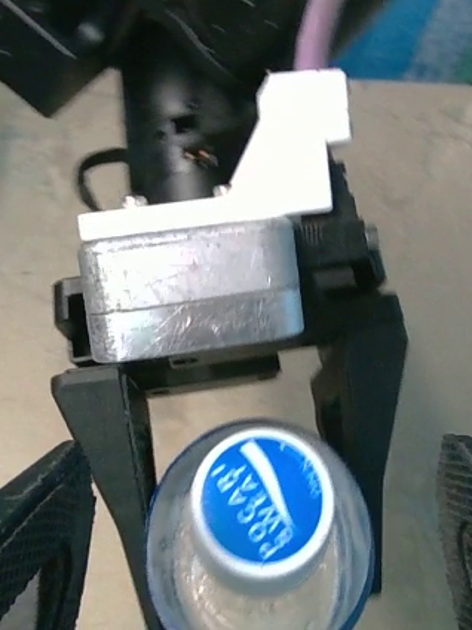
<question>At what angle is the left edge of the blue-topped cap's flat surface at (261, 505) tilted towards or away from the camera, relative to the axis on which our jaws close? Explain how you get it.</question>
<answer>Normal (right, down, forward): x=-0.01, y=-0.40, z=-0.92
Line between the fingertips: x=1.00, y=-0.01, z=-0.06
Result: towards by 2°</answer>
